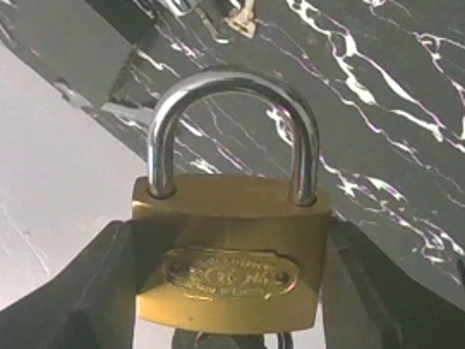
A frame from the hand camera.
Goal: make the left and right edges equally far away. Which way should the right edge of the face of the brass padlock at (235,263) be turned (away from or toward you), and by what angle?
Turn it away from me by 1°
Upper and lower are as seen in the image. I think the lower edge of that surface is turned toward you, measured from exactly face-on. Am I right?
No
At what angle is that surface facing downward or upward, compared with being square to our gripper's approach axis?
Upward by 26°
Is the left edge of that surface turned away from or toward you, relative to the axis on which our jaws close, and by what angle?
Away from me by 1°
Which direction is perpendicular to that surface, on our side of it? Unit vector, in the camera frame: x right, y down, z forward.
(-0.02, 0.44, -0.90)
